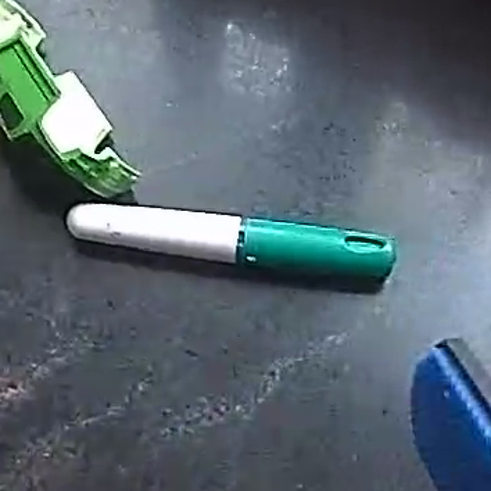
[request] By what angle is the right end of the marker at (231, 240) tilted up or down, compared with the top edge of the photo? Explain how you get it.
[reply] Ends: right (395, 262); left (67, 217)
Result: 8 degrees down
